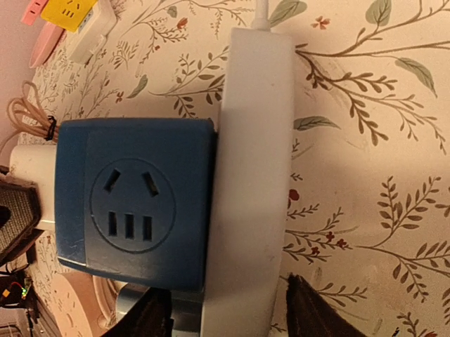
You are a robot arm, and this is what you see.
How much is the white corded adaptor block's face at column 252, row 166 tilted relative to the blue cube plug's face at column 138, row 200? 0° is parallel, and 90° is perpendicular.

6°

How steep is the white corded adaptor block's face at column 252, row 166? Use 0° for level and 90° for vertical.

33°

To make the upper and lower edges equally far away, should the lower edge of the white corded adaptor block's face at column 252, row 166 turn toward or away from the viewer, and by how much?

turn it away from the viewer by 8°

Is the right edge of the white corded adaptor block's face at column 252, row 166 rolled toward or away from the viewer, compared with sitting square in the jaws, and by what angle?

away by 3°

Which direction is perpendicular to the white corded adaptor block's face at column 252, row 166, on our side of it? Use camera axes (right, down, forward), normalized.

x=0.05, y=-0.12, z=-0.99

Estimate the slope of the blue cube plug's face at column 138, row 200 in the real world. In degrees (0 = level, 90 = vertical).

28°

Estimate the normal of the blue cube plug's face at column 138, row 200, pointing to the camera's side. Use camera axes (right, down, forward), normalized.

x=-0.04, y=-0.05, z=-1.00

